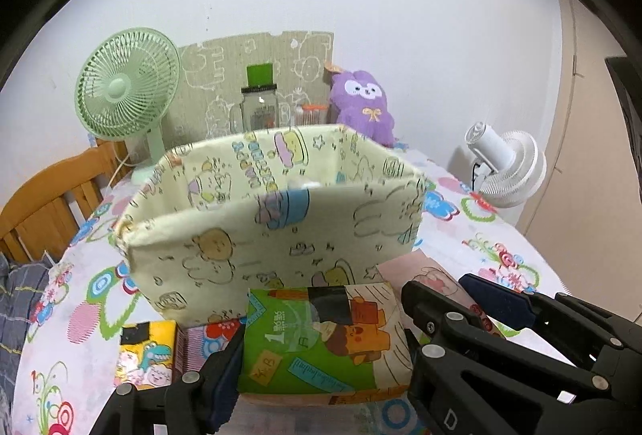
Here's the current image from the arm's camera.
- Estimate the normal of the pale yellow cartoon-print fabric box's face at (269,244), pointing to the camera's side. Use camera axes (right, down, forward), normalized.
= x=0.31, y=0.56, z=-0.77
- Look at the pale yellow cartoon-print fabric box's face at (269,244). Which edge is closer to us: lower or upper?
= upper
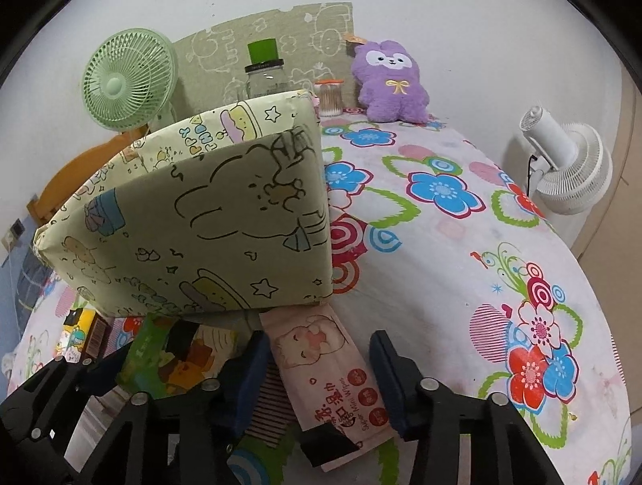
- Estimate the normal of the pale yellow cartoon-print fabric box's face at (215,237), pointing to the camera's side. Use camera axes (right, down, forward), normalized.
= x=0.08, y=0.68, z=-0.73
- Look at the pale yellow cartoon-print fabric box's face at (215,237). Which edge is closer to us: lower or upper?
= upper
